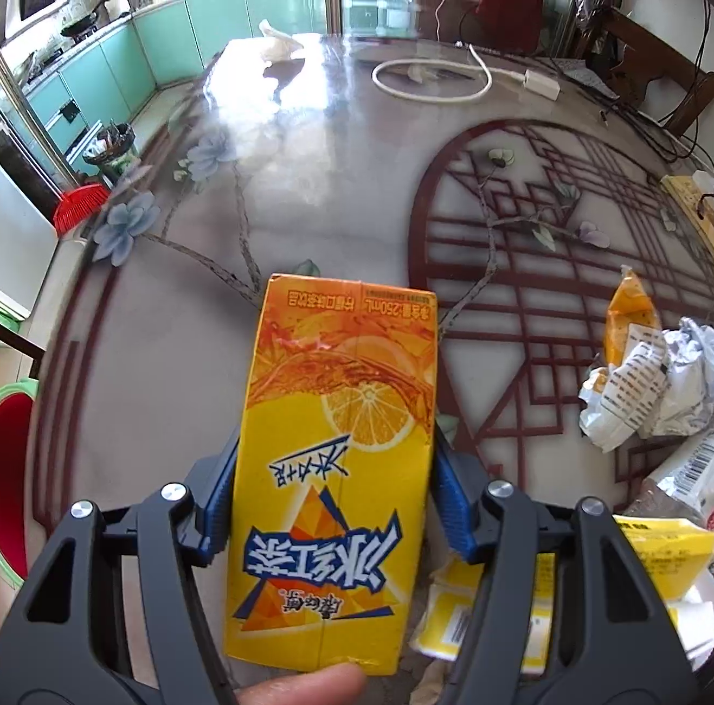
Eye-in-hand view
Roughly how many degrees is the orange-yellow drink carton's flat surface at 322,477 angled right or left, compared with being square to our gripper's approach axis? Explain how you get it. Normal (right, down, forward): (0.08, -0.30, -0.95)
Fingers: (-0.06, -0.30, 0.95)
Result: right by 1°
